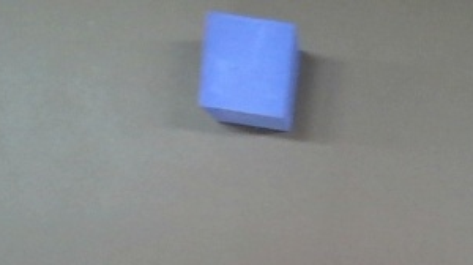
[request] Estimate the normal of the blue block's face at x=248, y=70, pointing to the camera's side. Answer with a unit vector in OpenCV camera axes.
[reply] x=-0.09, y=-0.11, z=-0.99
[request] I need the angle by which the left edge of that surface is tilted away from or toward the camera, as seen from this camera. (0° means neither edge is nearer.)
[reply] Away by 4°
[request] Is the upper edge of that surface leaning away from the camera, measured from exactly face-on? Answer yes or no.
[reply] Yes
